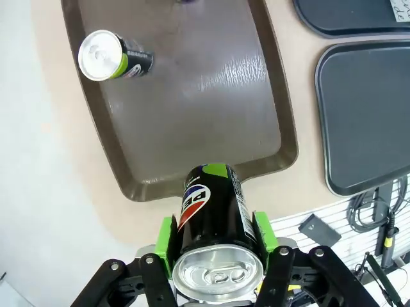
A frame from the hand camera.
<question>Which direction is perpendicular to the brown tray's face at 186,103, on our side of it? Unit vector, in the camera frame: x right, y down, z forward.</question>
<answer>[-0.04, 0.34, -0.94]</answer>
